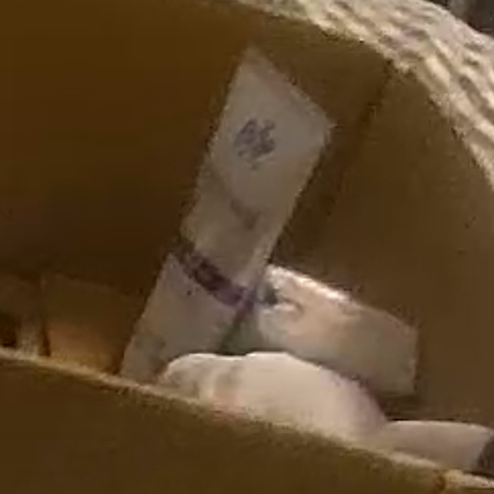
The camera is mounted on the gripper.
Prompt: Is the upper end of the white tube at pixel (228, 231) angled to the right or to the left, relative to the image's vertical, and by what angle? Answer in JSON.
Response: {"direction": "right", "degrees": 25}

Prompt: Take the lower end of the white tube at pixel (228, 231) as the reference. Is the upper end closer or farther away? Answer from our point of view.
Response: closer

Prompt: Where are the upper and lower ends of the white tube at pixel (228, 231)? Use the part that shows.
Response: (298, 75) and (151, 387)

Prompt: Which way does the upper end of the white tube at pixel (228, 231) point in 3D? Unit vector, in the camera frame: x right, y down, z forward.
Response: [0.44, -0.81, -0.38]

